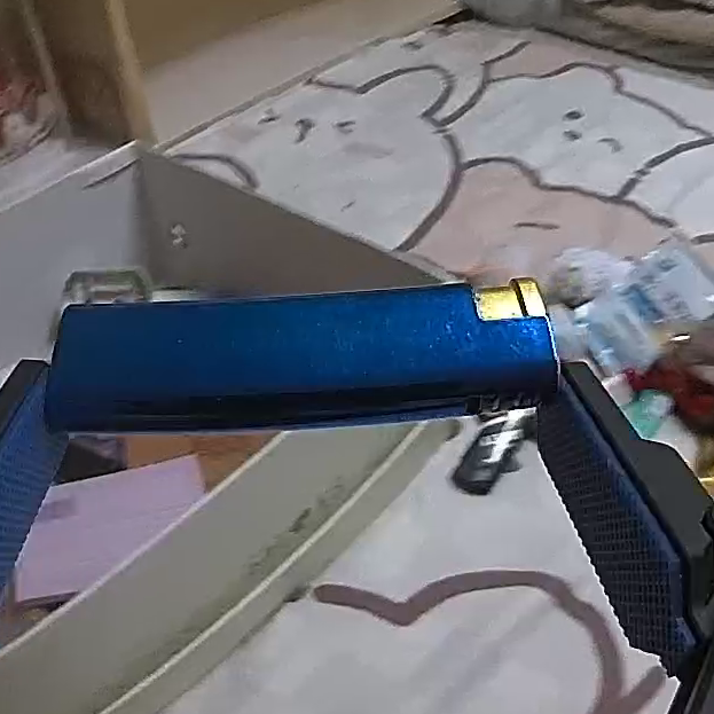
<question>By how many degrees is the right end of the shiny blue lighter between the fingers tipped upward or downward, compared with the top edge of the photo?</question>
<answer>up by 4°</answer>
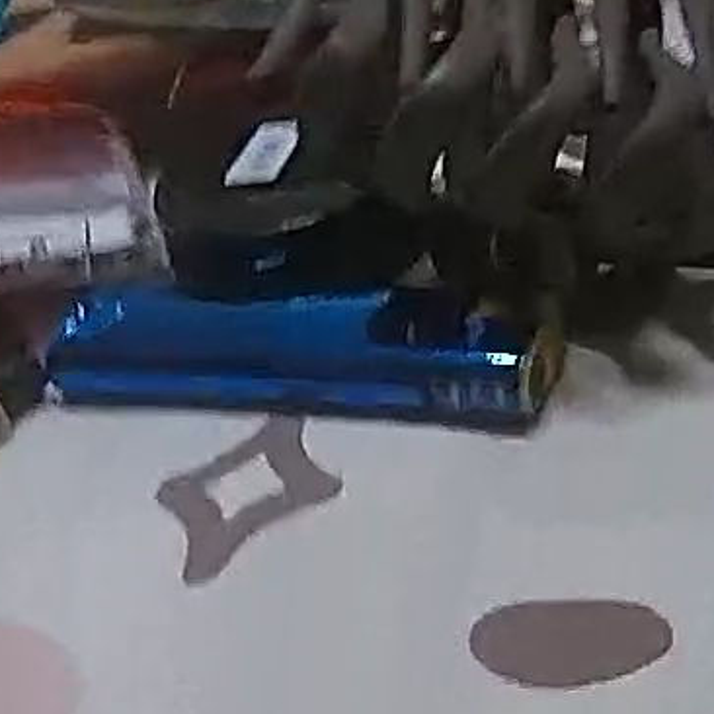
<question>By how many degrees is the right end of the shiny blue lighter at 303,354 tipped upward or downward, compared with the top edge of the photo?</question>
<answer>down by 2°</answer>
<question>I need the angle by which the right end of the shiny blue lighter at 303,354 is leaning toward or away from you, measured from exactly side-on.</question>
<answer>toward by 27°</answer>
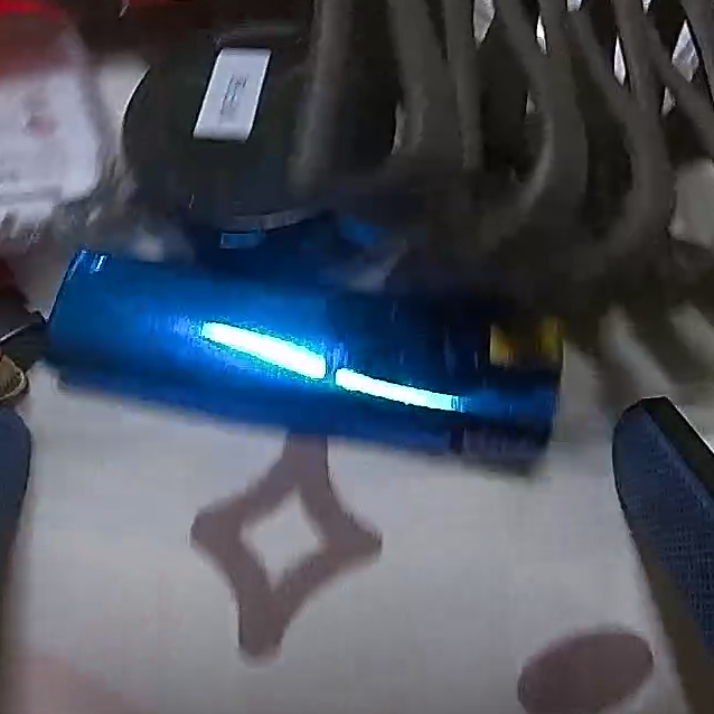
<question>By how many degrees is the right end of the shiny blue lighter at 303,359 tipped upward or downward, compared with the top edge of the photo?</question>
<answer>down by 11°</answer>
